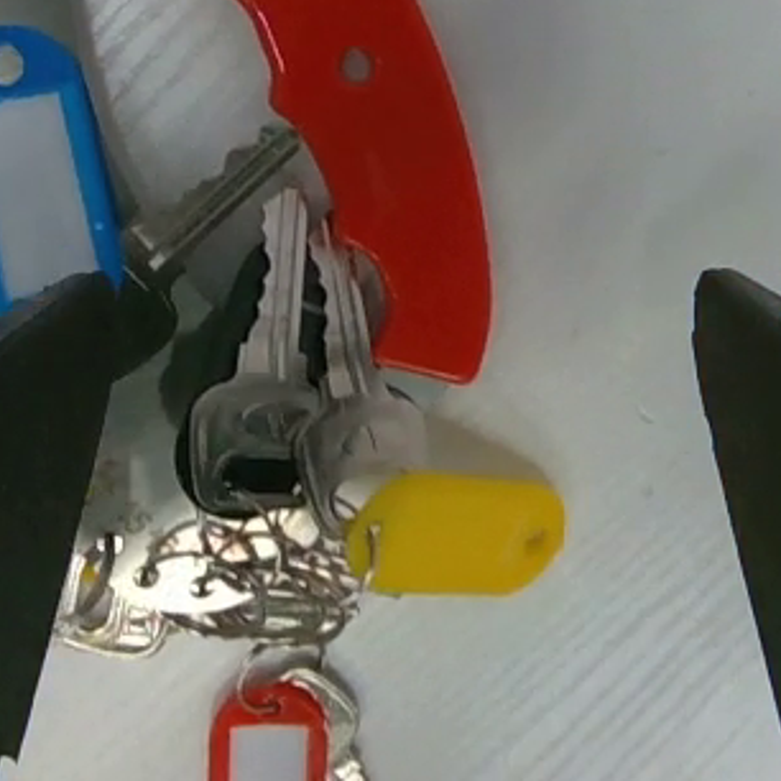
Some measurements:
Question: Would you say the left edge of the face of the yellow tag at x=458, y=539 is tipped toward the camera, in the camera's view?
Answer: yep

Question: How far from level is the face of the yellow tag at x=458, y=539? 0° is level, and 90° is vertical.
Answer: 19 degrees

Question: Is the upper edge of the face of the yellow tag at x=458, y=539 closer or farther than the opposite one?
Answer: closer

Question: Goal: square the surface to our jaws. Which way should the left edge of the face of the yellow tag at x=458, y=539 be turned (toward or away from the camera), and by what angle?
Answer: turn it away from the camera by 24 degrees

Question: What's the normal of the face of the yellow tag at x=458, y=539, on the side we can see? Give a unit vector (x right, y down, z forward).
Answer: [0.39, 0.48, -0.79]

